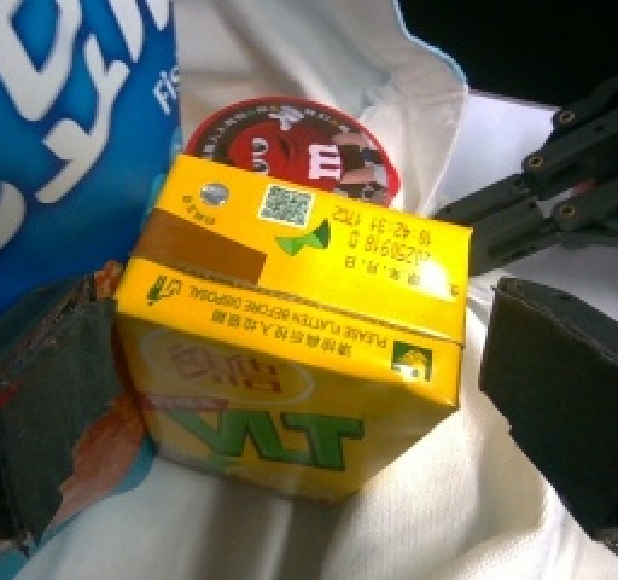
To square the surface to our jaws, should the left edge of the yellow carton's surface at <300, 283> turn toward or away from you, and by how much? turn it 3° away from me
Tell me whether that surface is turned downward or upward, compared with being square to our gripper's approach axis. up
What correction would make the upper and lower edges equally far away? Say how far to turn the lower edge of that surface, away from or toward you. turn it 27° away from me
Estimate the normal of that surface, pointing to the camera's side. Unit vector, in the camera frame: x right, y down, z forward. x=0.15, y=-0.44, z=-0.88
